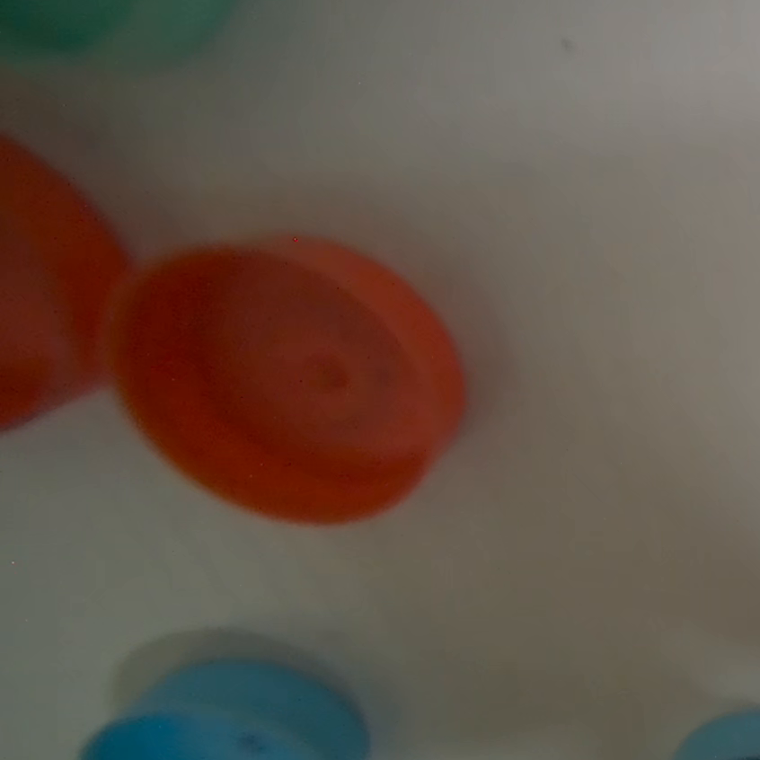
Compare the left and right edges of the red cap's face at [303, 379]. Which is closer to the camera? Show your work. Normal (right, down, forward): [-0.48, 0.32, -0.81]
Result: Right
